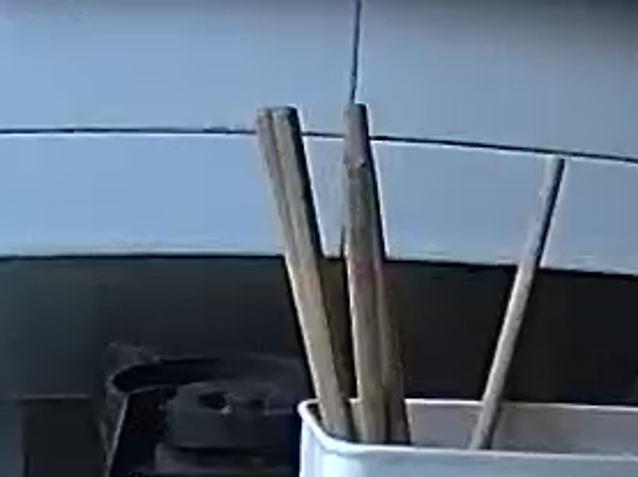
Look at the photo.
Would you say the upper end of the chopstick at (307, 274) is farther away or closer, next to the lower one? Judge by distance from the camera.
closer

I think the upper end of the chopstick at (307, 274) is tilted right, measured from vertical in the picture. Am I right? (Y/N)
N

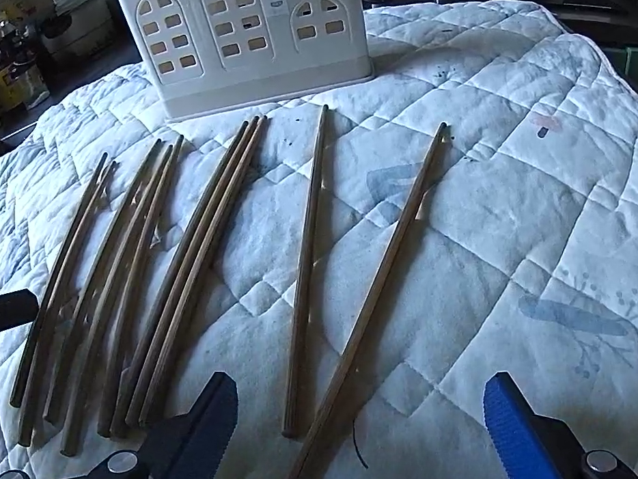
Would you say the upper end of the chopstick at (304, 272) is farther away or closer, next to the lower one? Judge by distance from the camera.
farther away

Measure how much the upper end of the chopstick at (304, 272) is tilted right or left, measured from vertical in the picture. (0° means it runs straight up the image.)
right by 6 degrees

